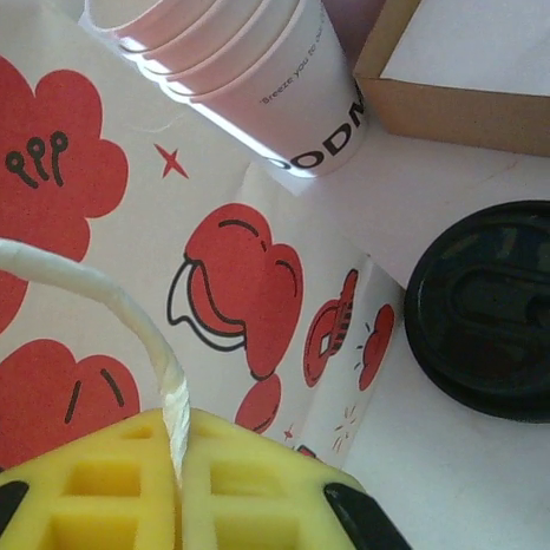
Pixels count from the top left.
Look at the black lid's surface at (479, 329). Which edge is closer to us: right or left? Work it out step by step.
Normal (right, down, forward): [-0.72, -0.14, -0.68]
Result: the right edge
